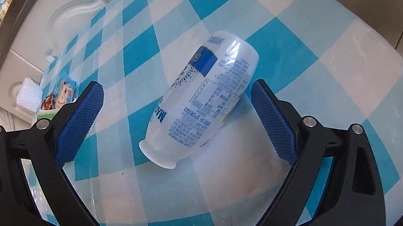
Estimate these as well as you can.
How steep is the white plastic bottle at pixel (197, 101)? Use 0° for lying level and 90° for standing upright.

6 degrees.

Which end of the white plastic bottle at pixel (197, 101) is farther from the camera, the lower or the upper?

The lower end.

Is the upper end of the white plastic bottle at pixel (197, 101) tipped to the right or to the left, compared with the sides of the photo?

To the right.

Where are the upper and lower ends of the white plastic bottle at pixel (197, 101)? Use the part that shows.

(238, 37) and (152, 161)

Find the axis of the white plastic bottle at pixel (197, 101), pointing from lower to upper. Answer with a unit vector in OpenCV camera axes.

(0.55, -0.82, -0.17)

